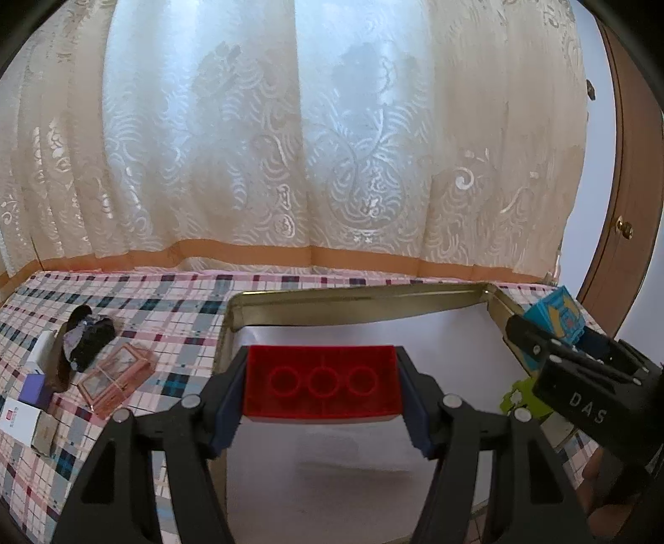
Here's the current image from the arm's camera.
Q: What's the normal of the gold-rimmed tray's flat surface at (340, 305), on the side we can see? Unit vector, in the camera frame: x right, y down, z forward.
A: [0.24, 0.34, -0.91]
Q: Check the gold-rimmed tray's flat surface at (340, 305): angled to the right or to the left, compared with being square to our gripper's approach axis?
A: right
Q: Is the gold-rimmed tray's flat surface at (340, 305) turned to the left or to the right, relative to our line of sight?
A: right
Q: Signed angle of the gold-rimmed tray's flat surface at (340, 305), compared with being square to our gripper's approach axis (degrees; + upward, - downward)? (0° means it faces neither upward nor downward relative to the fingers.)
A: -8
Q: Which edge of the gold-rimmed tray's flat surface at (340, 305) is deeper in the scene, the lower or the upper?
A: lower
